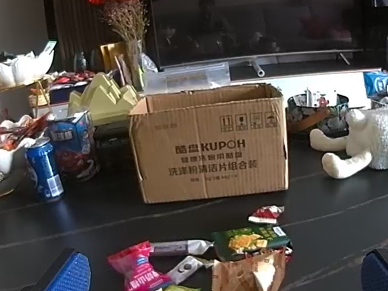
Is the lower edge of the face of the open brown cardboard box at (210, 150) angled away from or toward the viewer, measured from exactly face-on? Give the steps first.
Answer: Normal (right, down, forward): (-0.06, 0.38, -0.92)
Result: Away.
